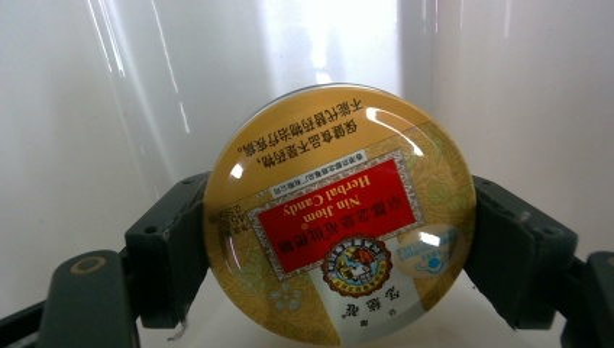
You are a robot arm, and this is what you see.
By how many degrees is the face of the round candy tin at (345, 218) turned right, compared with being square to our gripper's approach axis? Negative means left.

2

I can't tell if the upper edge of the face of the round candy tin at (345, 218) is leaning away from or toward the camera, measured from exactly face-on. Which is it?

toward the camera

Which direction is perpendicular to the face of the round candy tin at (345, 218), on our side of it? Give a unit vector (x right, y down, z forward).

[0.04, 0.18, -0.98]

